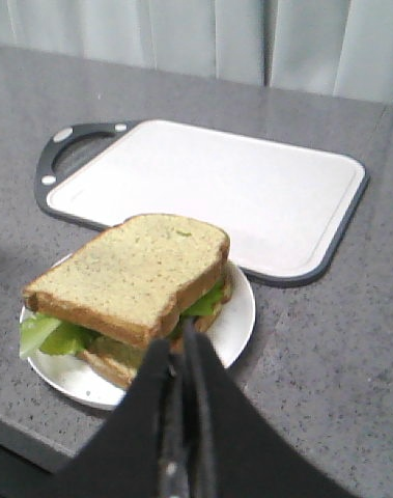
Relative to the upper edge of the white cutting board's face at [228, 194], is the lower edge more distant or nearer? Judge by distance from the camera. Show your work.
Normal (right, down, forward): x=-0.02, y=-0.78, z=-0.62
Result: nearer
